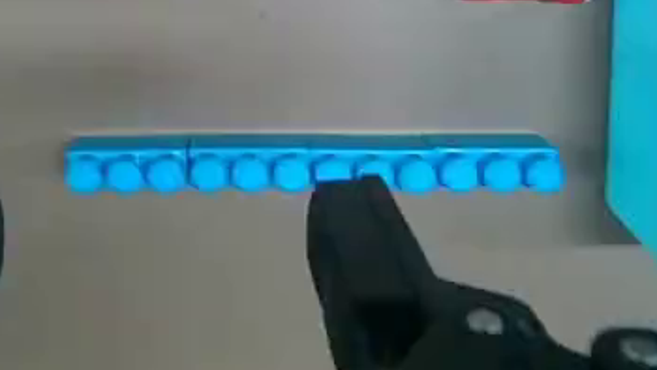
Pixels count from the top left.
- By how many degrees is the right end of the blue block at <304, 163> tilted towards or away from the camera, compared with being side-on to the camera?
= Away by 7 degrees
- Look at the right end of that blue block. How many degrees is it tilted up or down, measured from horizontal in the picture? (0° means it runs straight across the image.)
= Up by 1 degree
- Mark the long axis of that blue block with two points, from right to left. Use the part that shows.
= <560, 157> and <66, 167>
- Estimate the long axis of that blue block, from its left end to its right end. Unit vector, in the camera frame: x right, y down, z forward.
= x=0.99, y=-0.04, z=0.15
